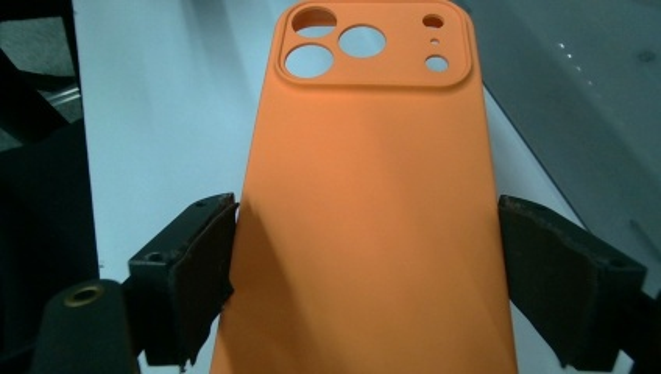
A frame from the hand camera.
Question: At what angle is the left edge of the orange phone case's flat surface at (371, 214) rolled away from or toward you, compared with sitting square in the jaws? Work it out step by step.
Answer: Normal (right, down, forward): (-0.06, -0.36, -0.93)
Line between the fingertips: (1.00, 0.01, 0.01)
Result: 4° away

